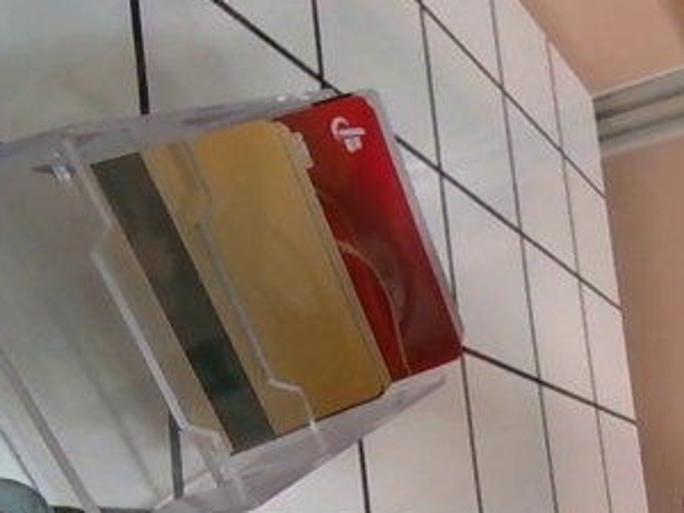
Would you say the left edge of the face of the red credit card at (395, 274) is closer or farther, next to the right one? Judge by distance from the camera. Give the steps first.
Normal (right, down, forward): (0.38, -0.12, -0.92)
Result: Closer
